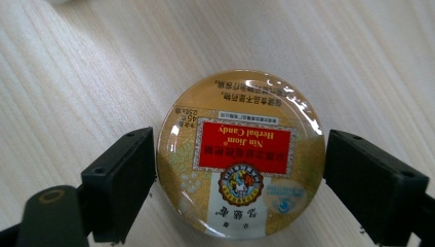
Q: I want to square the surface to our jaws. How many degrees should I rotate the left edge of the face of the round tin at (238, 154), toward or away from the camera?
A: turn it away from the camera by 4 deg
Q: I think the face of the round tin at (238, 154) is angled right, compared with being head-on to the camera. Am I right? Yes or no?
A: yes
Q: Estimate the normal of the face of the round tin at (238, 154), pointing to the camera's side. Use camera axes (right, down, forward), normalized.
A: (0.08, 0.02, -1.00)
